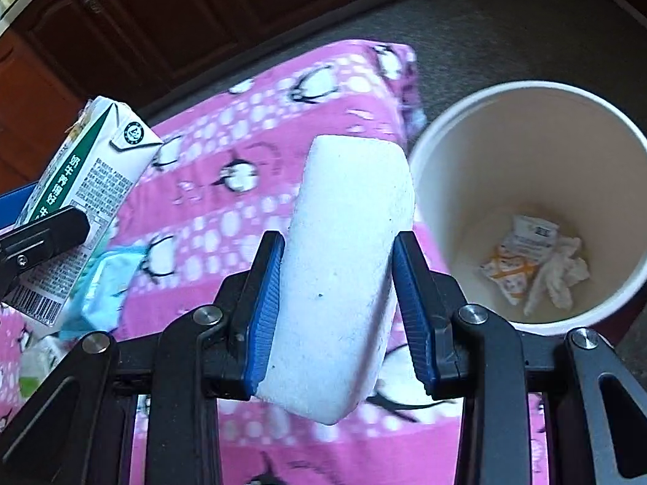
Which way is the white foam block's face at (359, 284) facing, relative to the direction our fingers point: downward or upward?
Upward.
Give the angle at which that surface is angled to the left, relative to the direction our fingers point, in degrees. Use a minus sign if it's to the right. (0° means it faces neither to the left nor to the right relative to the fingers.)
12
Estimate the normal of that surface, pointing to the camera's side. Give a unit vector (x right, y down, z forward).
(-0.18, -0.15, -0.97)
